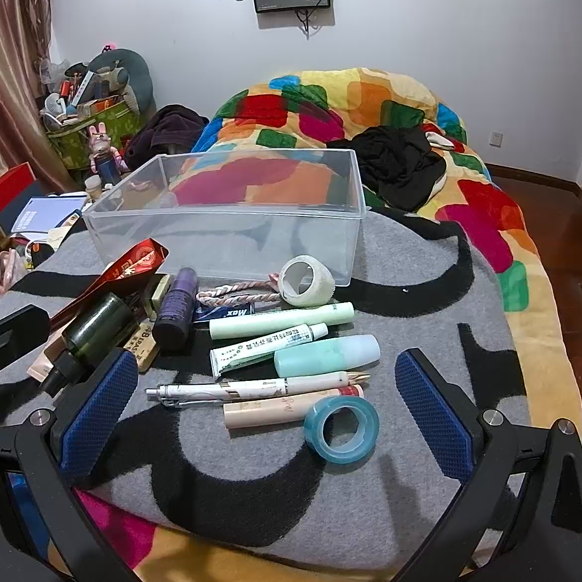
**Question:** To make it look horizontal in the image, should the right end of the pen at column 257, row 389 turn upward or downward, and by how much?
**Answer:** Turn it down by 5 degrees

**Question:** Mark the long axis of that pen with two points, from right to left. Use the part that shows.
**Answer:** column 368, row 374 and column 146, row 394

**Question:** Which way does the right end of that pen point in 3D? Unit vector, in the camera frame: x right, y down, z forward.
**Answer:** x=0.99, y=-0.12, z=0.06

